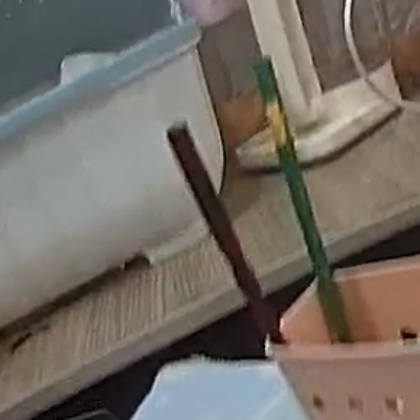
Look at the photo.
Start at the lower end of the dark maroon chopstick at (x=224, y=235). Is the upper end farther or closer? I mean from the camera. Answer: Closer
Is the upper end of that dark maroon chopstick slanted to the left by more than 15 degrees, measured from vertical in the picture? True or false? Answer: True
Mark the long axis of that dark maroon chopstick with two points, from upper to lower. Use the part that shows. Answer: (x=174, y=124) and (x=278, y=344)
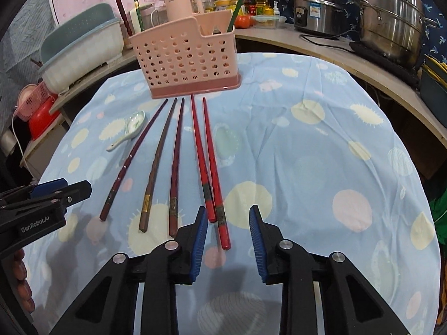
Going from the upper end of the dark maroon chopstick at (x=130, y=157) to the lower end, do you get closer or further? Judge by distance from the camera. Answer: Closer
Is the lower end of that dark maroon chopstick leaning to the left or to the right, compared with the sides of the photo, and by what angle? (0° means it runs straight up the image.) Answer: To the left by 28 degrees
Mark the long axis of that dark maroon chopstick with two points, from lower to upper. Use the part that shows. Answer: (x=101, y=220) and (x=167, y=98)
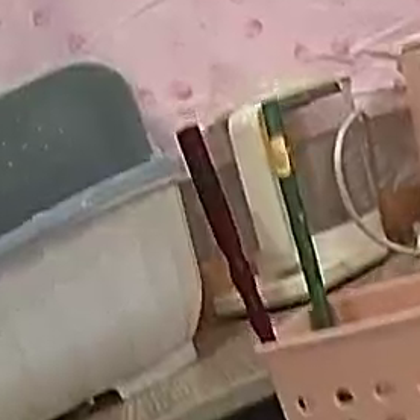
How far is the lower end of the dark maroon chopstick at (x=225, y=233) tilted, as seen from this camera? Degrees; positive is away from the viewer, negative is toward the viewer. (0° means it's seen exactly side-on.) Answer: 5
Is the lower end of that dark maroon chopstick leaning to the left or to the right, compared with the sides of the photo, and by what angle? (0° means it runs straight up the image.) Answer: To the right by 21 degrees
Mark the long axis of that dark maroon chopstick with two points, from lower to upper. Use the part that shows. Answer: (x=269, y=343) and (x=185, y=124)
